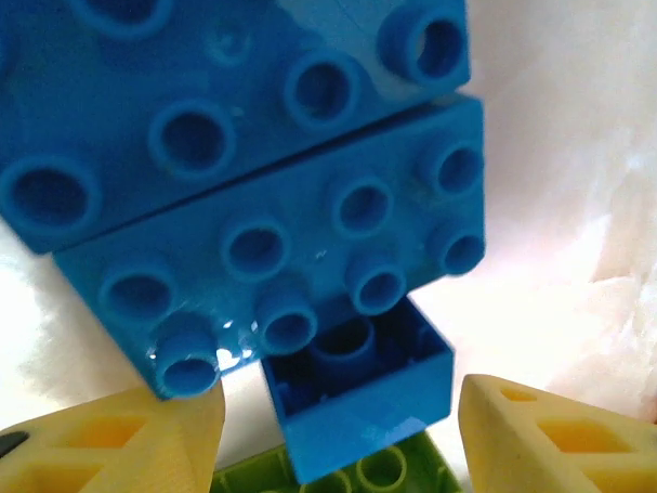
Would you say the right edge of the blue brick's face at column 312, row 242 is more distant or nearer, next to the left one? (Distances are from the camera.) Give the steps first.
Normal (right, down, forward): (0.34, 0.48, -0.81)
Result: more distant

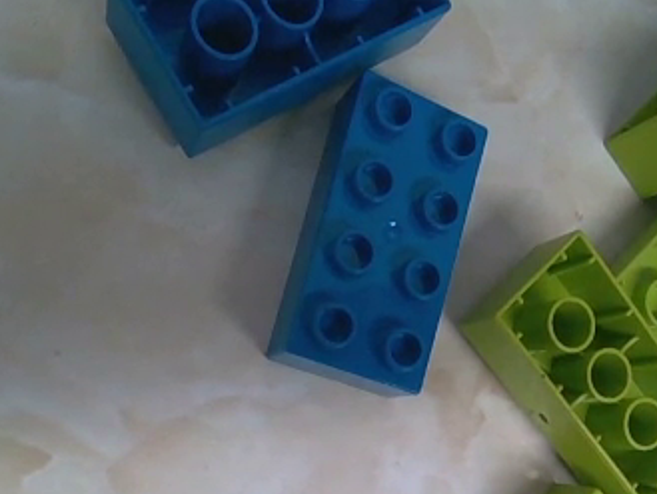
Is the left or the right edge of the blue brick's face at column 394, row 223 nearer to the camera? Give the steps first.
Normal (right, down, forward): (0.29, -0.22, -0.93)
Result: left

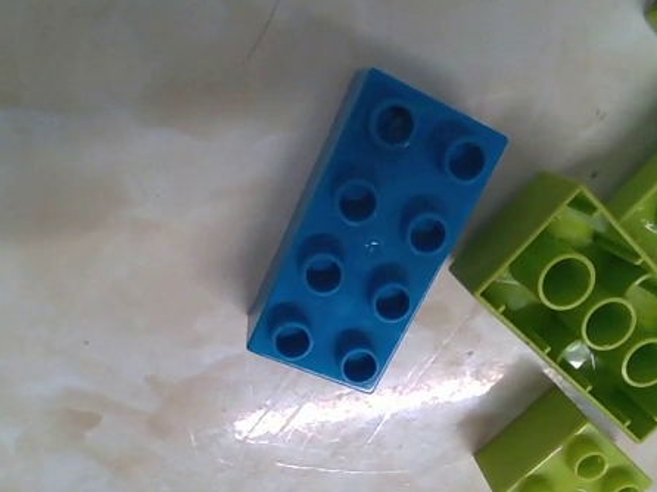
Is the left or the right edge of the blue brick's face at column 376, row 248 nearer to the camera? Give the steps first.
Normal (right, down, forward): (0.09, 0.25, -0.96)
Result: left

